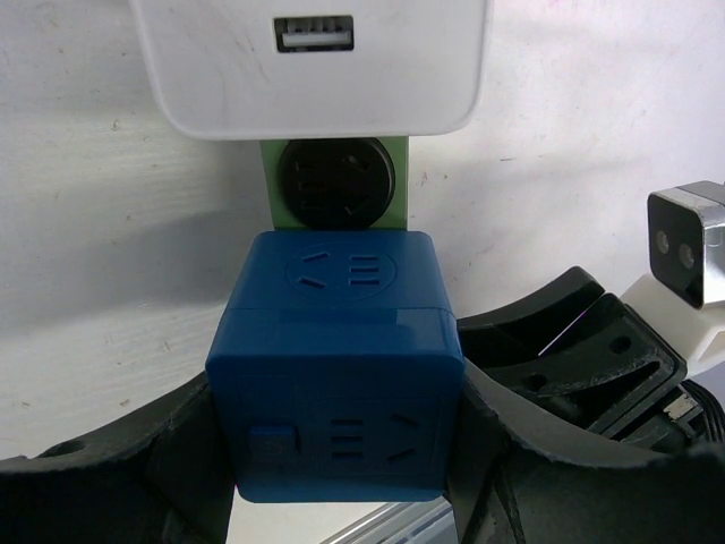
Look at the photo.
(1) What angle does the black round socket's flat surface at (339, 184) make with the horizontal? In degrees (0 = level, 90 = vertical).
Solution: 32 degrees
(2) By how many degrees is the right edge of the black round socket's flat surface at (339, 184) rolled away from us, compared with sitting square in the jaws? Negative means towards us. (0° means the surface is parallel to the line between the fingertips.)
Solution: 2
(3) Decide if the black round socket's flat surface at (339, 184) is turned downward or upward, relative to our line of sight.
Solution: downward
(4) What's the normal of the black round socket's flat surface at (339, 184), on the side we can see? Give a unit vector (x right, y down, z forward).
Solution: [0.03, 0.56, -0.83]
